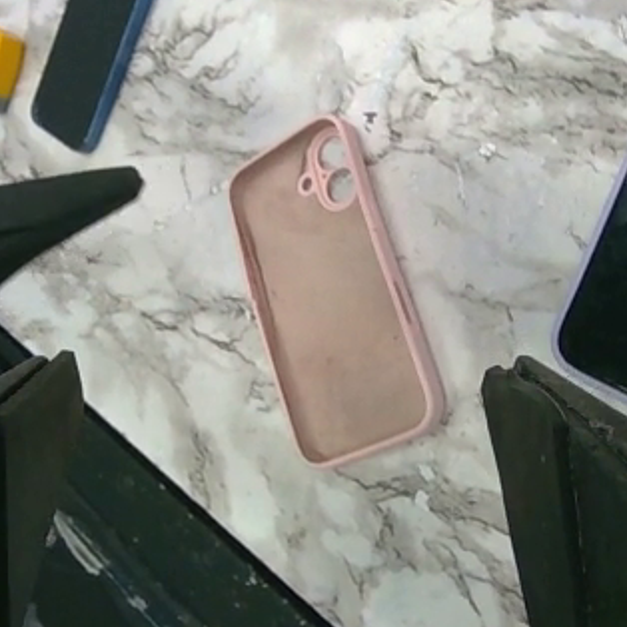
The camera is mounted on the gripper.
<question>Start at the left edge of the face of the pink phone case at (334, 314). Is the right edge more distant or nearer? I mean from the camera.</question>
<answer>nearer</answer>
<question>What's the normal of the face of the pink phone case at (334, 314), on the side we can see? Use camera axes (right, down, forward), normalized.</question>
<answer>x=-0.59, y=-0.04, z=-0.80</answer>
